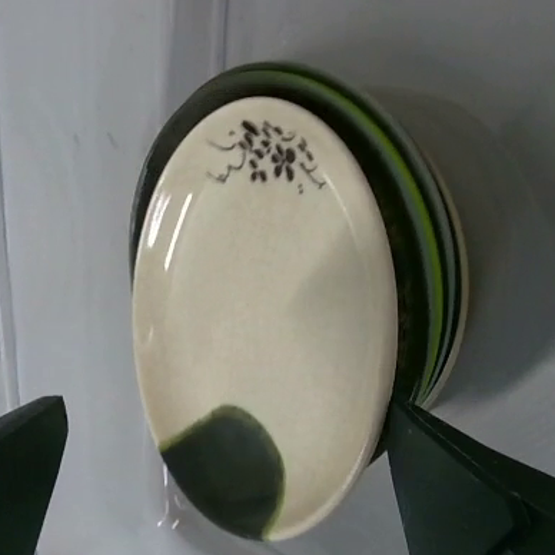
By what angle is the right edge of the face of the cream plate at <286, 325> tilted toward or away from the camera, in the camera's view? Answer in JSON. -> {"direction": "toward", "degrees": 39}
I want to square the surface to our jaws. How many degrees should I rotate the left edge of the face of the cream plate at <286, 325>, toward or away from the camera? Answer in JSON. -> {"turn": "toward", "degrees": 42}
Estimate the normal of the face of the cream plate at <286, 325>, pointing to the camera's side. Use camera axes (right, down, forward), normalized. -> (-0.63, 0.07, -0.77)
